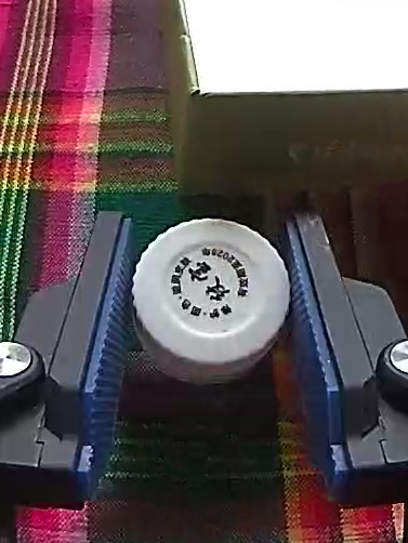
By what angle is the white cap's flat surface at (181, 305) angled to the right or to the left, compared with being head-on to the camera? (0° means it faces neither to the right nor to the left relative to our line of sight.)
1 degree to the right
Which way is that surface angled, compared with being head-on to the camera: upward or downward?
upward
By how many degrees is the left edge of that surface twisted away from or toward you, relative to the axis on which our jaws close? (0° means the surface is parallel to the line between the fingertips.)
2 degrees toward me
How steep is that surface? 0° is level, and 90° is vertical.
4 degrees
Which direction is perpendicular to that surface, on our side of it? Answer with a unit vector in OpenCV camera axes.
x=0.05, y=-0.33, z=-0.94
